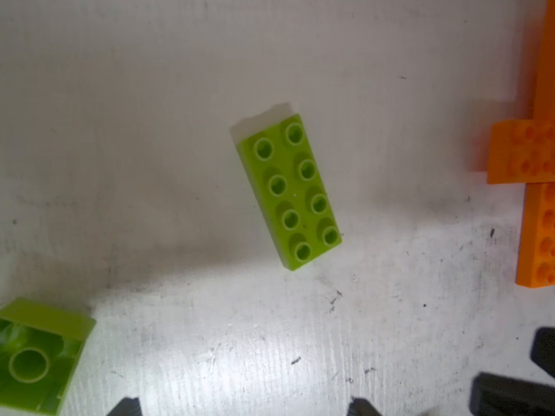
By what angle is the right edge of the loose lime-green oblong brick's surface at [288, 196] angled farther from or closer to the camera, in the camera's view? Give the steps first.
Normal (right, down, forward): (0.36, 0.02, -0.93)
Result: 23 degrees farther from the camera
